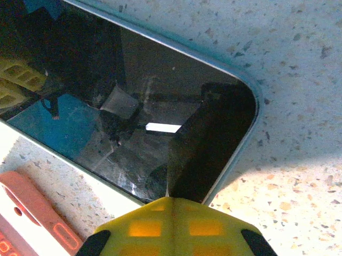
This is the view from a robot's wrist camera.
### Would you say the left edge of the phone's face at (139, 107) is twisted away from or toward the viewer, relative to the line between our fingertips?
Away

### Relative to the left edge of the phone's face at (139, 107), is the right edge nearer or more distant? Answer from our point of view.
Nearer

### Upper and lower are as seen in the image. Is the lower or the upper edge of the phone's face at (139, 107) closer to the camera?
The upper edge

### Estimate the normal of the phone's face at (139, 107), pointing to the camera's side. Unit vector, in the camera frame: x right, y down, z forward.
[-0.36, 0.30, -0.88]

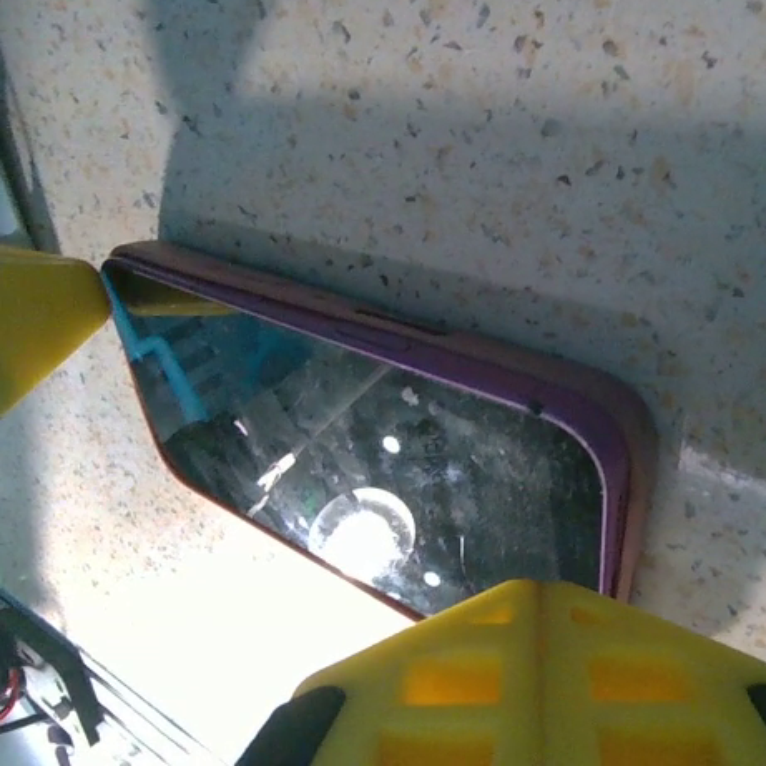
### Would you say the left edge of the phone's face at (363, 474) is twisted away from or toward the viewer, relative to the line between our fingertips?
Away

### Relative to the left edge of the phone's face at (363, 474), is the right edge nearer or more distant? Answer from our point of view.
Nearer

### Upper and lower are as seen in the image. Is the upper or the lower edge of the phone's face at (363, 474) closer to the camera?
The upper edge

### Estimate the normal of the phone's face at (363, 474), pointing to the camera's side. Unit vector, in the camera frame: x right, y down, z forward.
[-0.68, 0.42, -0.60]

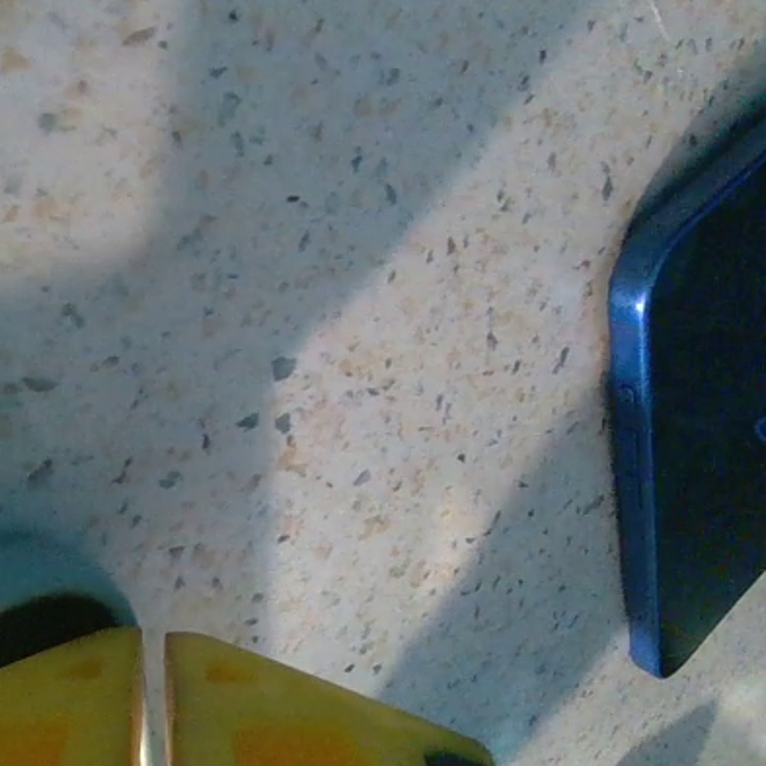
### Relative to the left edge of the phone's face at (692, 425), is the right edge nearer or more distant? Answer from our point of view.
More distant

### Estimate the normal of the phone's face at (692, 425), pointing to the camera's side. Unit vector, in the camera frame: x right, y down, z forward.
[0.72, 0.32, -0.62]

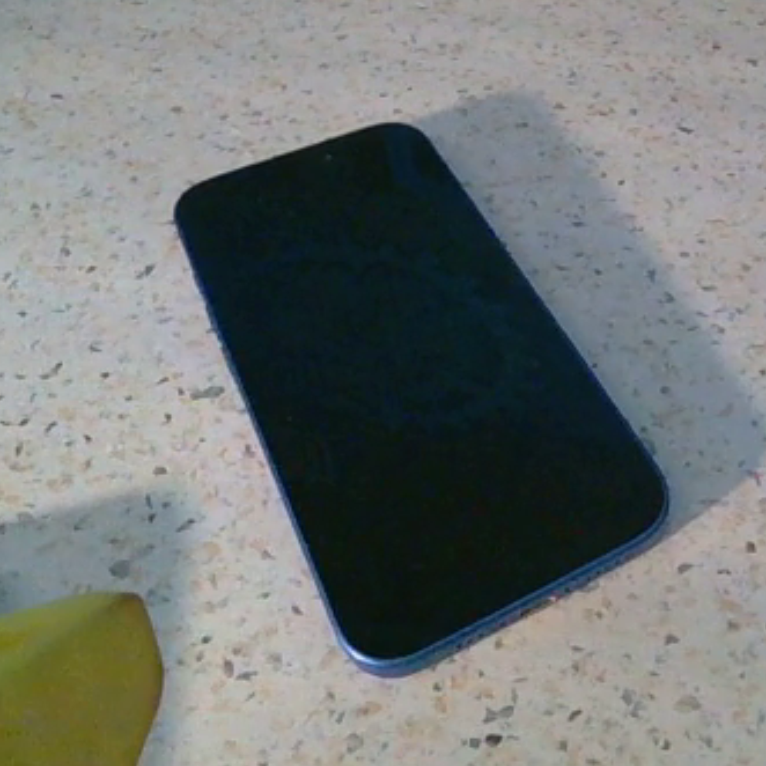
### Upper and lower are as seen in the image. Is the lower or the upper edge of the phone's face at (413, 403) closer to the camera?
The lower edge

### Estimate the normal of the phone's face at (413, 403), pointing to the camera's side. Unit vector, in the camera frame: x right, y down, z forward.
[-0.15, -0.60, -0.79]

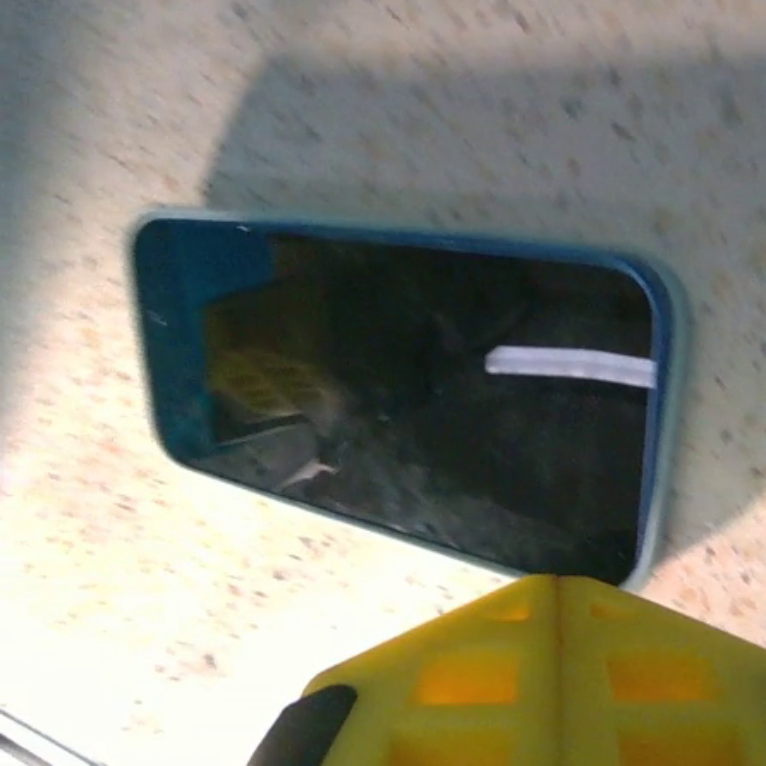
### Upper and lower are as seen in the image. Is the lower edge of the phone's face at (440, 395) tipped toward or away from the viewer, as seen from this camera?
Away

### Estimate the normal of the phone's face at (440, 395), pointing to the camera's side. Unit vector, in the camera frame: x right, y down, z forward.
[-0.62, 0.20, -0.76]

